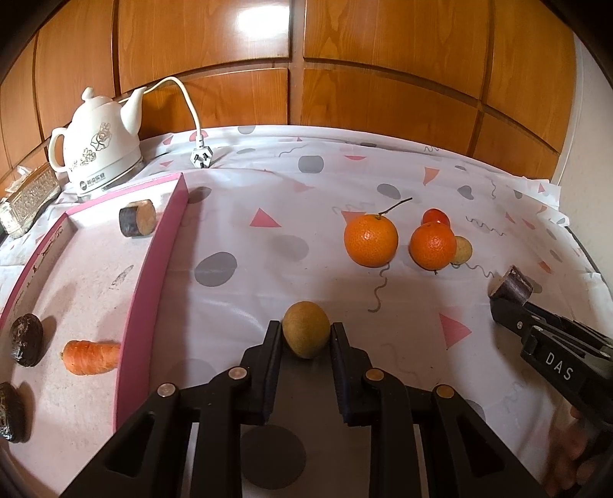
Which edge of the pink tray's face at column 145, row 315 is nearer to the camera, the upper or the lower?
the lower edge
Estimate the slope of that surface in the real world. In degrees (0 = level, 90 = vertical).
89°
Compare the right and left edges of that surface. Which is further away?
the right edge
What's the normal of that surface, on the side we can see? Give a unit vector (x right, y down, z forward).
x=0.97, y=-0.08, z=0.24
